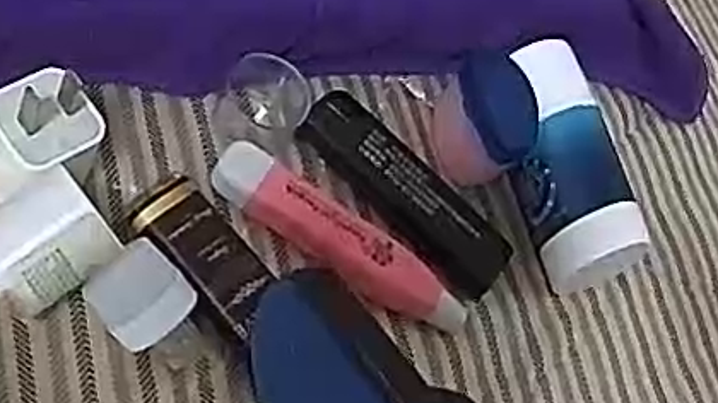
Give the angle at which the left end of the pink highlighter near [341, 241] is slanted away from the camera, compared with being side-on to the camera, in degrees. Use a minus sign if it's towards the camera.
-8
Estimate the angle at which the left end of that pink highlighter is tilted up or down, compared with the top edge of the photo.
34 degrees up.
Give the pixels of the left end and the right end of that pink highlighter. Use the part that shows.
[217, 158] and [463, 325]
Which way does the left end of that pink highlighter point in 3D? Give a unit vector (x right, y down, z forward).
x=-0.83, y=-0.55, z=-0.12
